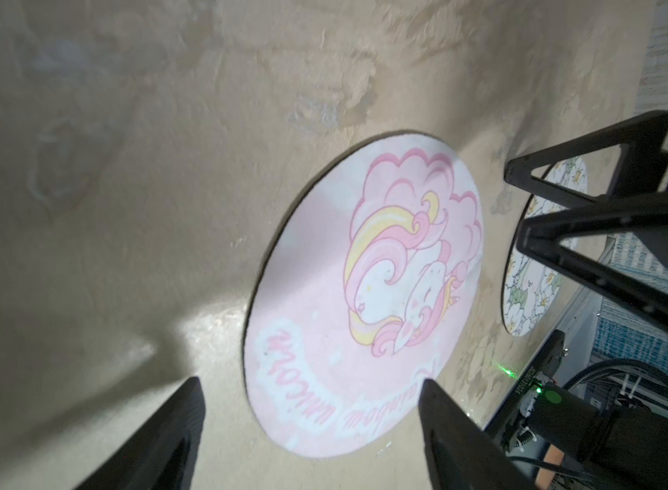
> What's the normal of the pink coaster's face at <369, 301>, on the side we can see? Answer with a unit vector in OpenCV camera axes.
[0.58, 0.27, -0.77]
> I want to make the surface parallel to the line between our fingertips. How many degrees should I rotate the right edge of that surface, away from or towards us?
turn it towards us by 33°
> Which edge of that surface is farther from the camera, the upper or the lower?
the lower edge
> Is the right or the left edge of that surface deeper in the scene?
the right edge
